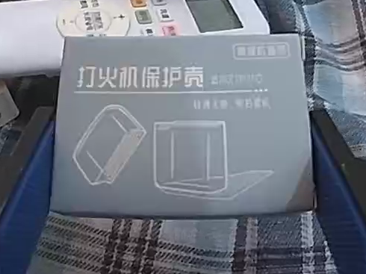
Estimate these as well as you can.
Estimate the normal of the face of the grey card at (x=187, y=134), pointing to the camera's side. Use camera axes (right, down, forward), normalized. (-0.01, -0.25, -0.97)
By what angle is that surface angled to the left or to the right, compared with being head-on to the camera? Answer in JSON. {"direction": "none", "degrees": 0}
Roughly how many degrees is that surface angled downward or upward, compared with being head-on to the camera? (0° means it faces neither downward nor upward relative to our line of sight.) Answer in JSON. {"direction": "up", "degrees": 15}
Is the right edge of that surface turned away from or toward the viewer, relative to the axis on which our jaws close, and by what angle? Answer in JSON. {"direction": "toward", "degrees": 1}
